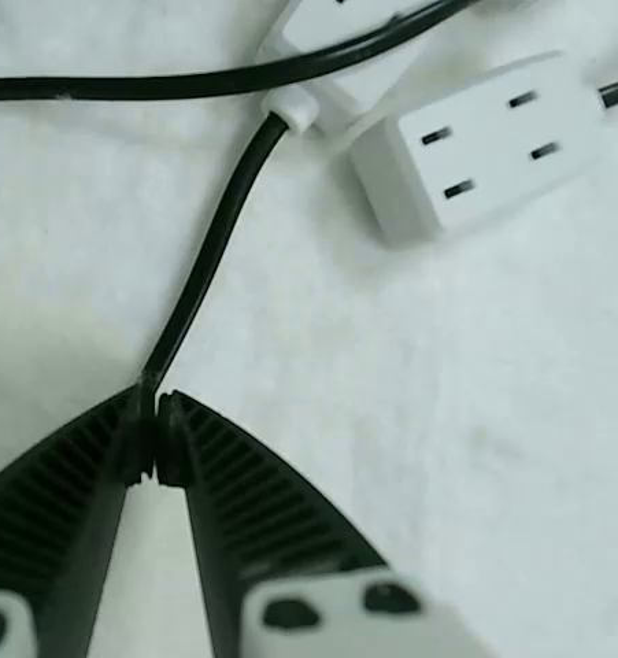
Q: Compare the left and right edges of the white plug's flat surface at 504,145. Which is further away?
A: the right edge
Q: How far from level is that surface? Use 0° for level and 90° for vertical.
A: 2 deg
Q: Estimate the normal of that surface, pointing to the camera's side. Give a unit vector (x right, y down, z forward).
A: x=0.32, y=-0.05, z=-0.95
